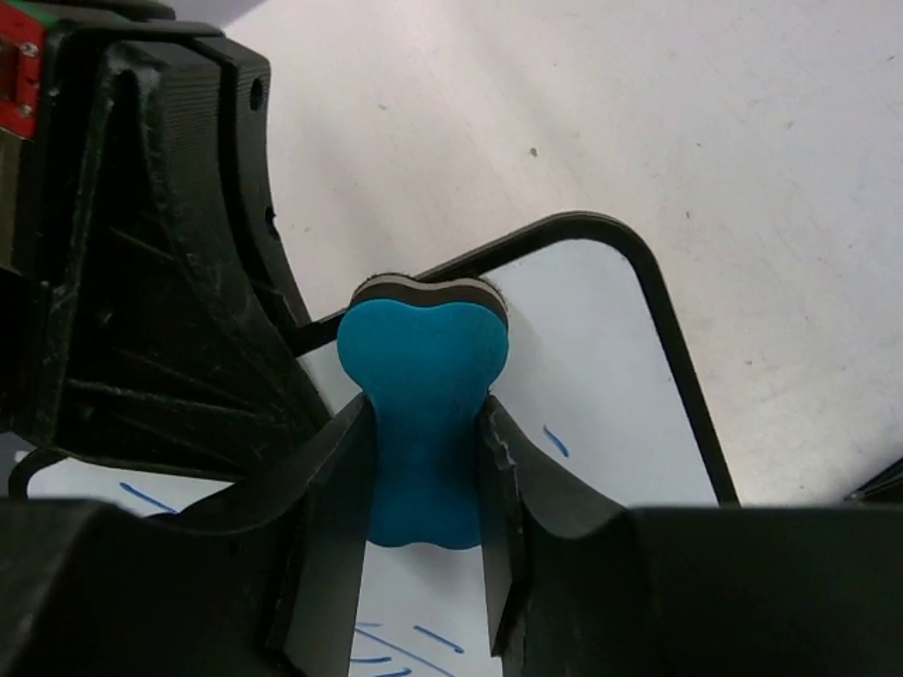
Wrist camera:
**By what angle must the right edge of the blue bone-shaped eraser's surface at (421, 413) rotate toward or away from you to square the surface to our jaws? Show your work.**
Normal (right, down, forward): x=-0.05, y=0.37, z=-0.93
Line between the fingertips: x=1.00, y=0.01, z=0.00
Result: turn it away from me by 3°

